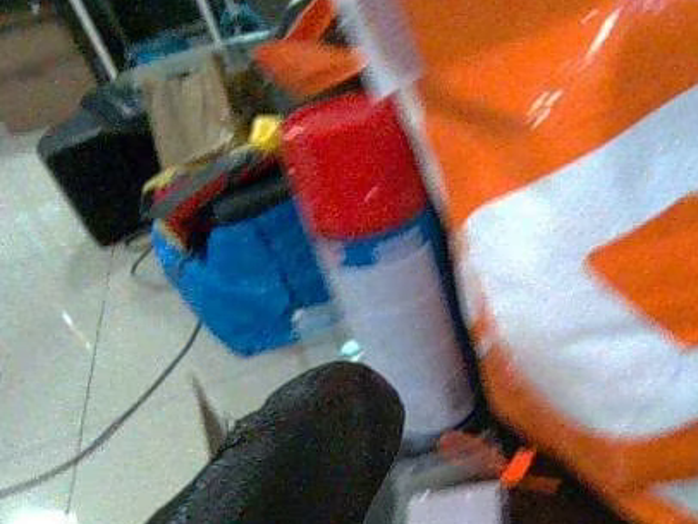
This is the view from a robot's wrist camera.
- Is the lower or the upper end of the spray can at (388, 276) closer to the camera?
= upper
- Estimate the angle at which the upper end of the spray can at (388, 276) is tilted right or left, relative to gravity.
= 0°
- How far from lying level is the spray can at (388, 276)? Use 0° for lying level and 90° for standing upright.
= 85°
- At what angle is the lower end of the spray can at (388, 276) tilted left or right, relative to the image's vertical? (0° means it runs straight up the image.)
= right by 20°
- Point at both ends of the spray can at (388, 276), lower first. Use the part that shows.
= (447, 436) and (324, 101)
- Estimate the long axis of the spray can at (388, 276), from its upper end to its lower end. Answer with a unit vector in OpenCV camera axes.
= (0.32, 0.85, 0.42)
